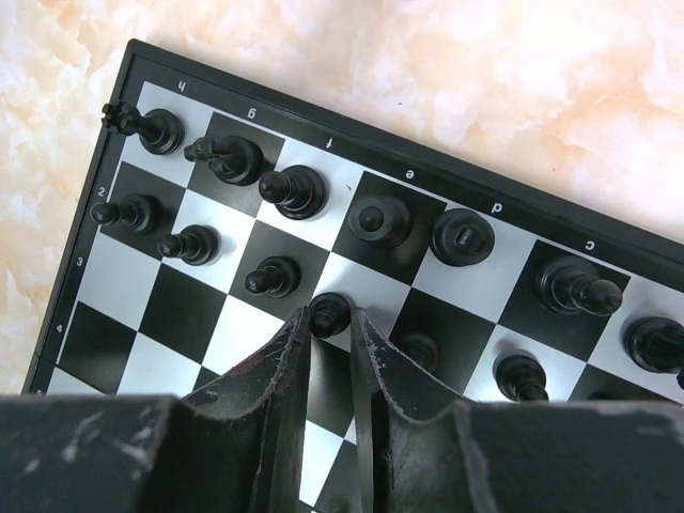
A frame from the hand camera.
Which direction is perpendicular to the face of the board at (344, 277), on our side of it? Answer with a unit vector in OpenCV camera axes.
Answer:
(-0.20, 0.06, -0.98)
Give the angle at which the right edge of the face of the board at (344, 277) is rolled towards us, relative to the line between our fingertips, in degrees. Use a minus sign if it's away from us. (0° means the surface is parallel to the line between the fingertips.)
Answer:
13
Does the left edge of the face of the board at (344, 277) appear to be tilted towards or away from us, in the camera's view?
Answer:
Away.
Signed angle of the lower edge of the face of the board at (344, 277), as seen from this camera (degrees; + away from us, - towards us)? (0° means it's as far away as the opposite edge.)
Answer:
6
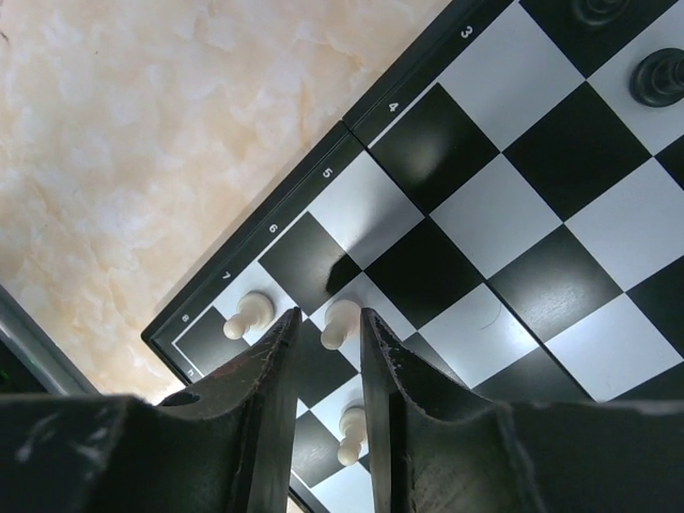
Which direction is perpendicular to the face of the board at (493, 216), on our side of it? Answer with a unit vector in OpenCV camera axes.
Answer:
(-0.26, 0.26, -0.93)
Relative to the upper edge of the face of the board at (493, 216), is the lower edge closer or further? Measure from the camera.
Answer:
Further.
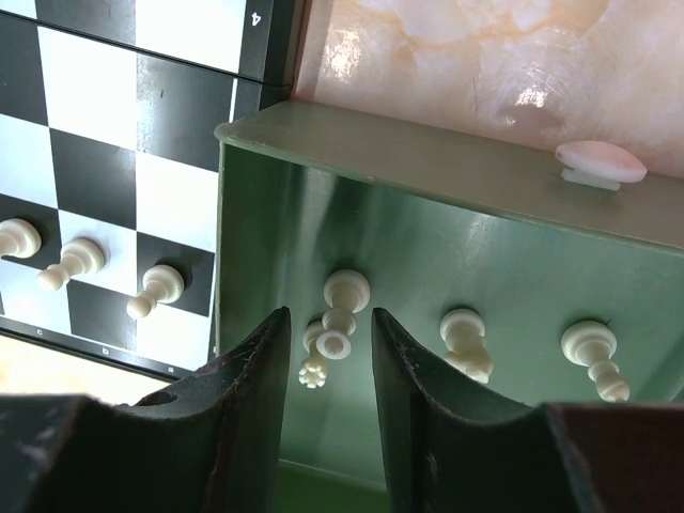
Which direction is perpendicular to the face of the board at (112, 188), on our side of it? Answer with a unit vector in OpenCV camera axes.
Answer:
(-0.13, 0.46, -0.88)
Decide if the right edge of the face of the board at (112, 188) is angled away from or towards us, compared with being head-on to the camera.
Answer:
Towards.
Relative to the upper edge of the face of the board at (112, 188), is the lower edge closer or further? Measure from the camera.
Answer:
Further.
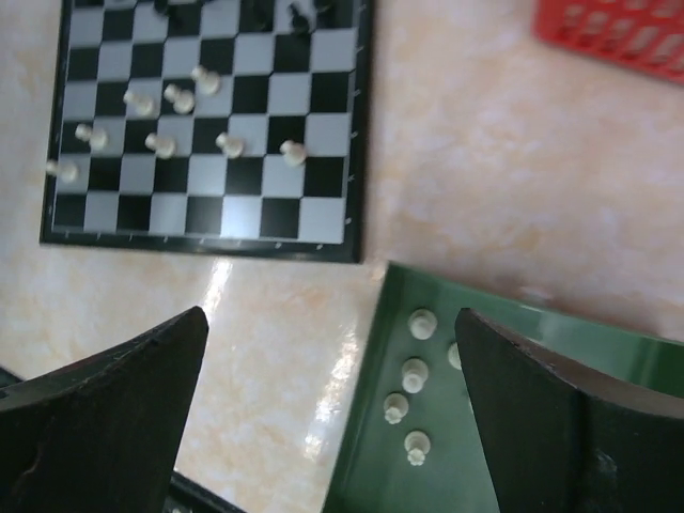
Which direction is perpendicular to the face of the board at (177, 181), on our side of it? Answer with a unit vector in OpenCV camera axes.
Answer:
(-0.20, -0.07, -0.98)
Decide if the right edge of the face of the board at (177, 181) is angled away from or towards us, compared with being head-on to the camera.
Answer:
Towards.
